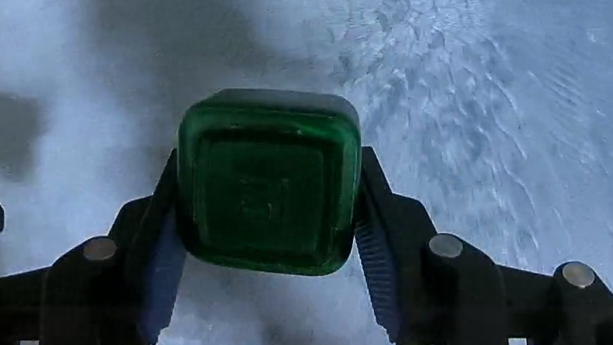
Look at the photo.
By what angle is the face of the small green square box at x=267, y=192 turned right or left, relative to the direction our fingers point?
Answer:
8 deg left.
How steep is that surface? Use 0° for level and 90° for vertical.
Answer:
12 deg.
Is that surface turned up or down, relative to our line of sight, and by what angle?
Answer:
20 deg down.
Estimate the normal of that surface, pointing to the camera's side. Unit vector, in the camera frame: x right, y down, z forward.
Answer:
x=-0.06, y=0.30, z=-0.95
